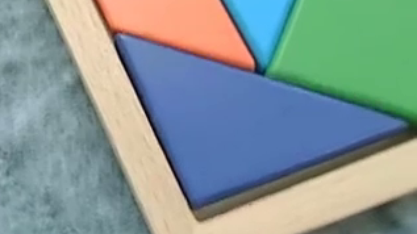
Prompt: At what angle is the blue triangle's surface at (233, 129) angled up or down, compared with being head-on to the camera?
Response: up by 16 degrees

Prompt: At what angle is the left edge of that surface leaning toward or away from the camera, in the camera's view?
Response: toward by 7 degrees

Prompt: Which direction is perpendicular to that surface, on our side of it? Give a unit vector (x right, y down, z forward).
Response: x=0.08, y=-0.30, z=-0.95

